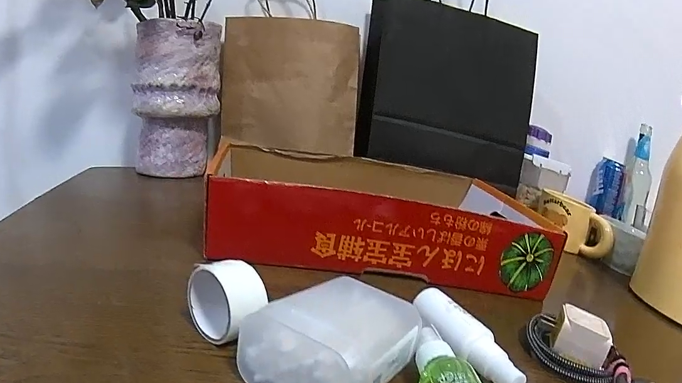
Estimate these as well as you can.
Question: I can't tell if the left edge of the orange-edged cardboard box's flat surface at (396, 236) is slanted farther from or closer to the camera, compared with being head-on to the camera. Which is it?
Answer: closer to the camera

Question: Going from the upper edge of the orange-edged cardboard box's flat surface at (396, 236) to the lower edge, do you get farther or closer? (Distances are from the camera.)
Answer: farther

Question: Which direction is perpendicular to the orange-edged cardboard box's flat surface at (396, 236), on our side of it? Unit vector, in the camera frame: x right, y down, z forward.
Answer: [0.15, 0.27, -0.95]

